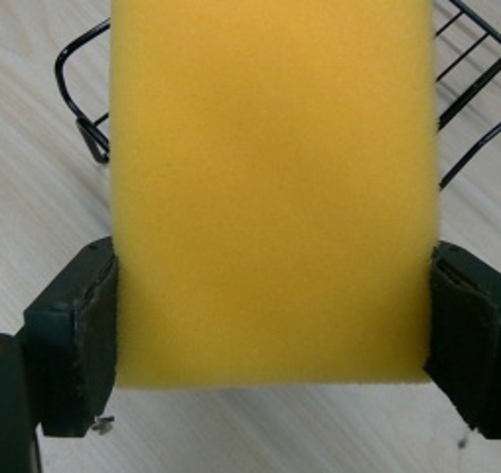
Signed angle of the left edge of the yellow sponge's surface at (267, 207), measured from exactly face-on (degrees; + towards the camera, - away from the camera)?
4
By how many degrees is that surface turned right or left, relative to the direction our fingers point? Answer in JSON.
{"direction": "left", "degrees": 1}
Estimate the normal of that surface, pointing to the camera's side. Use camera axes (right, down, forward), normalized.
(0.03, 0.03, -1.00)
